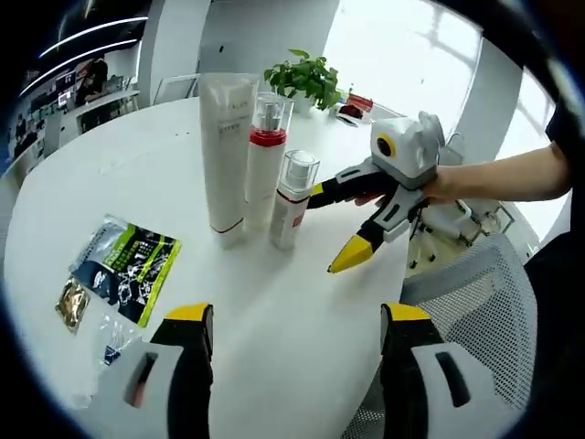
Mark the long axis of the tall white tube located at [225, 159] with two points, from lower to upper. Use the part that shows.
[227, 247] and [233, 73]
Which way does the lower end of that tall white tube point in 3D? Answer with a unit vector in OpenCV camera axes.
x=-0.19, y=0.74, z=0.64
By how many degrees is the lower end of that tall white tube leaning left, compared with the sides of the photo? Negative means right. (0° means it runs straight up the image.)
2
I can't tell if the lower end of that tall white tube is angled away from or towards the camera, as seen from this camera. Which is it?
Away
